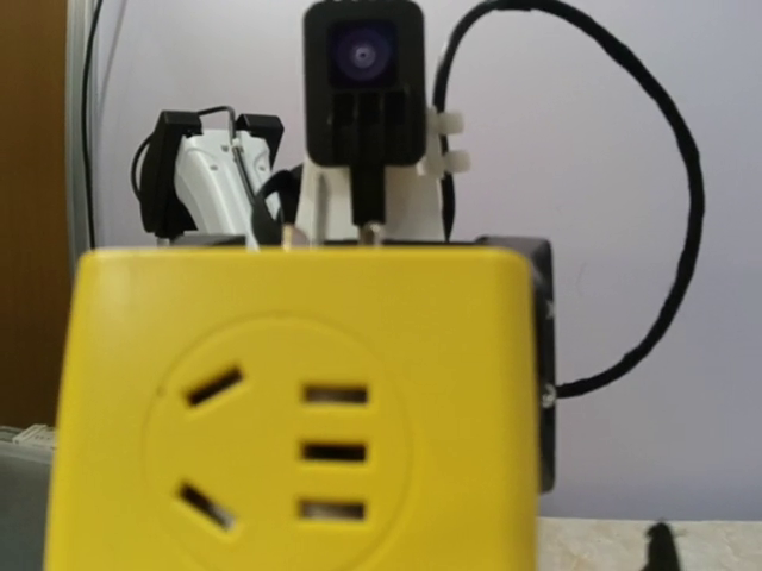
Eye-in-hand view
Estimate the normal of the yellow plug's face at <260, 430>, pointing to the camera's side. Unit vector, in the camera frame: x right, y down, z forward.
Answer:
[-0.06, -0.26, -0.96]
